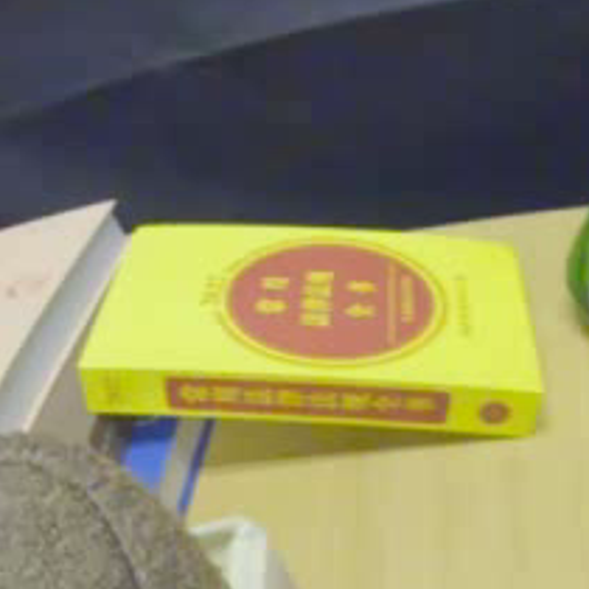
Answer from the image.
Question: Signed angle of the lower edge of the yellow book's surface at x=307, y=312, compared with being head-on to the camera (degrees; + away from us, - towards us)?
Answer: -52

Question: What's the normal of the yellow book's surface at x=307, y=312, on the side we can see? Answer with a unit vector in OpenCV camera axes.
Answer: x=0.01, y=-0.80, z=-0.60

